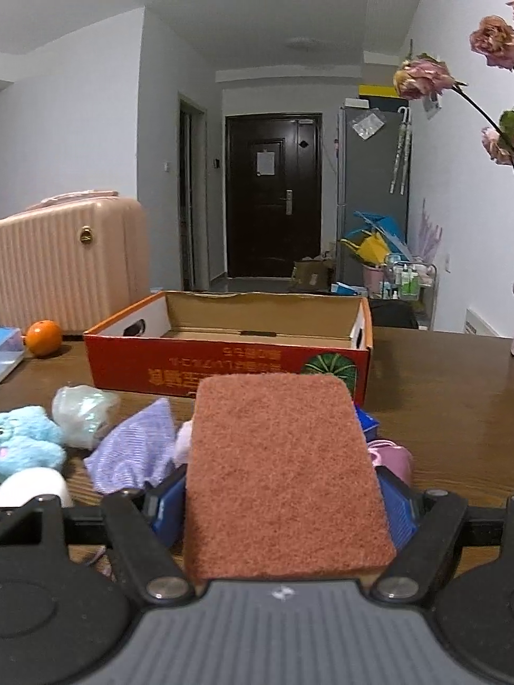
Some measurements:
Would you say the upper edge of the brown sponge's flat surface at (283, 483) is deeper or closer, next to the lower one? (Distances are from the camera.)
Deeper
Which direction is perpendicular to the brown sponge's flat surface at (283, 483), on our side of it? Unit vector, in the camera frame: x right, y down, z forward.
[0.01, -0.84, -0.55]
